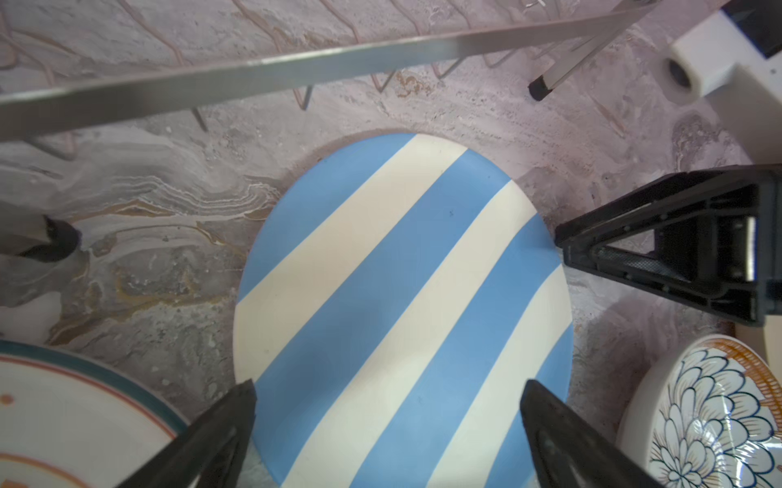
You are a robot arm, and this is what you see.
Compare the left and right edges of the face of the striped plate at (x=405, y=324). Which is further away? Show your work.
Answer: Normal (right, down, forward): x=0.34, y=-0.16, z=-0.93
Result: Right.
